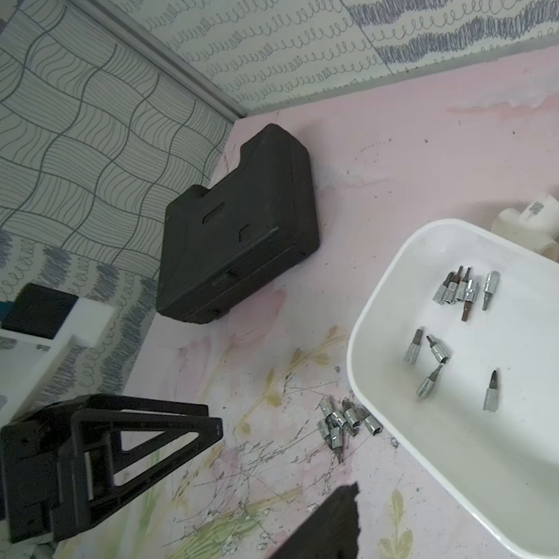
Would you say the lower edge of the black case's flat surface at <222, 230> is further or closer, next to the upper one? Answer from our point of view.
closer
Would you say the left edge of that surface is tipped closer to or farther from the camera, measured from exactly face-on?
farther
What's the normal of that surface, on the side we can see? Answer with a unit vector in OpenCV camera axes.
x=-0.77, y=-0.34, z=-0.54
